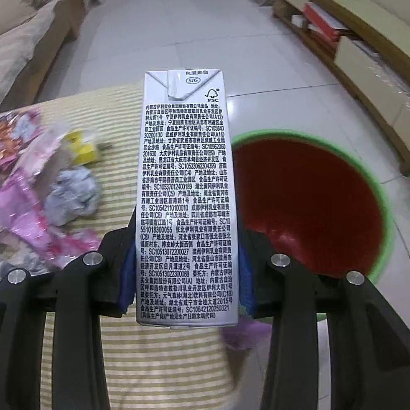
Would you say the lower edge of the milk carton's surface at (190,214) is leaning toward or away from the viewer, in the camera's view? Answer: toward
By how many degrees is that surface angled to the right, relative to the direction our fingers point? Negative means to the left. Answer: -1
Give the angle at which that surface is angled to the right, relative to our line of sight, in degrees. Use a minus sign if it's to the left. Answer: 1
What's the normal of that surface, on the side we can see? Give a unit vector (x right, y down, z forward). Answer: (0.07, -0.19, -0.98)
